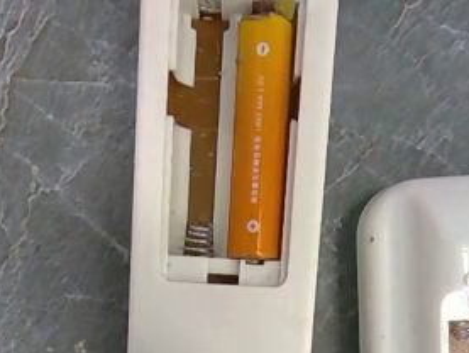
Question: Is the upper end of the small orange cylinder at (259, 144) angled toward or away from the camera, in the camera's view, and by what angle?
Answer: 12 degrees away from the camera

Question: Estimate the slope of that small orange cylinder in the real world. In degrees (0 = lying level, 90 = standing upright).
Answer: 0 degrees

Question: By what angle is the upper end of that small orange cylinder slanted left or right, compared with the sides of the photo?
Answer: 4 degrees right

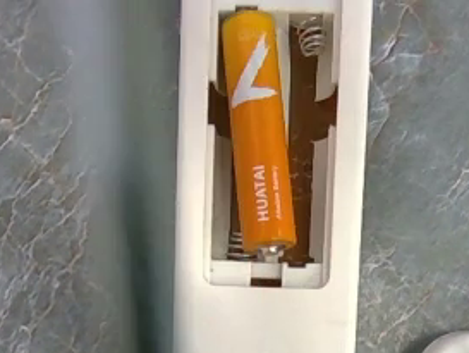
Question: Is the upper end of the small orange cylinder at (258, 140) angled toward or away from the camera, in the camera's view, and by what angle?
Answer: 21 degrees away from the camera

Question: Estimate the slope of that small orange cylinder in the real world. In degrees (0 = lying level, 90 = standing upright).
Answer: 4 degrees

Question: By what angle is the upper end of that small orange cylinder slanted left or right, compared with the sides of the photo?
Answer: 6 degrees left

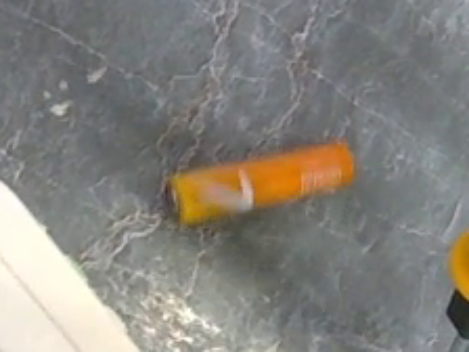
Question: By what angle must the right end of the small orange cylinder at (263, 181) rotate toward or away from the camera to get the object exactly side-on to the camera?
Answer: turn it 24 degrees toward the camera

